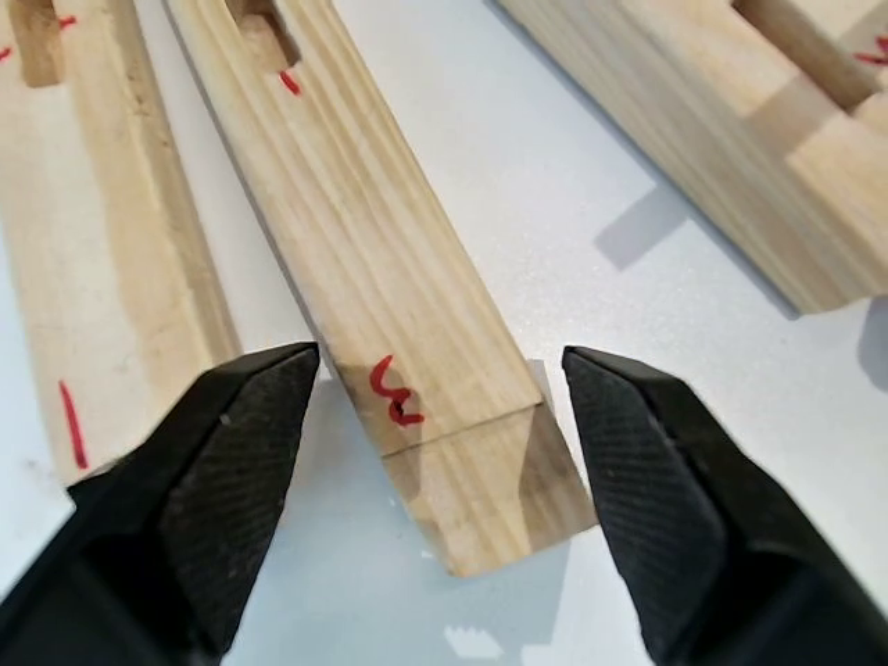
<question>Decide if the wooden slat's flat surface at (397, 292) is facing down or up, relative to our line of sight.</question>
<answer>Up.</answer>
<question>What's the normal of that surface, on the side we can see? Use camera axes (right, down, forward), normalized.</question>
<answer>[0.04, -0.19, -0.98]</answer>
